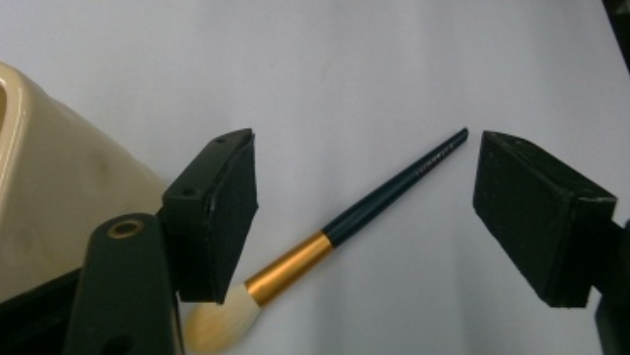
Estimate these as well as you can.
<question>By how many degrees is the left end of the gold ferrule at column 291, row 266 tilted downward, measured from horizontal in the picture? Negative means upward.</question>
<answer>37</answer>
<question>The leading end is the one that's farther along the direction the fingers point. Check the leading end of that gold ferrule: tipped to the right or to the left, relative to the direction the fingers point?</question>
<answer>Right</answer>
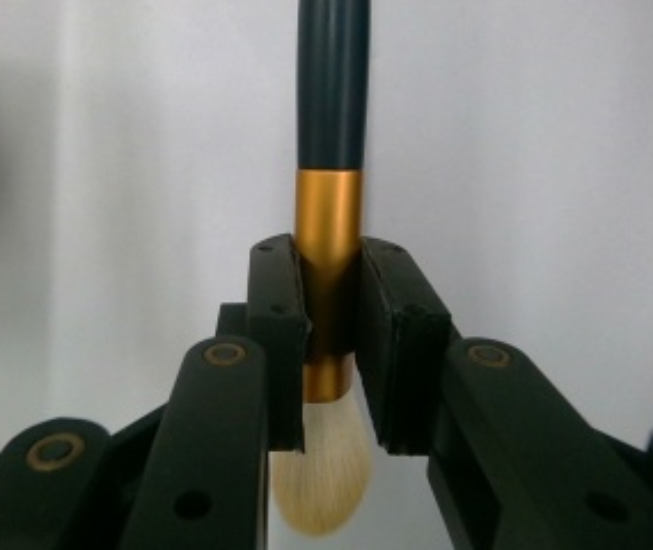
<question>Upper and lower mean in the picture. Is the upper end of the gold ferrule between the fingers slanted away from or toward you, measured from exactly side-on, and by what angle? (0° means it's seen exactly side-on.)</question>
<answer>26° toward</answer>
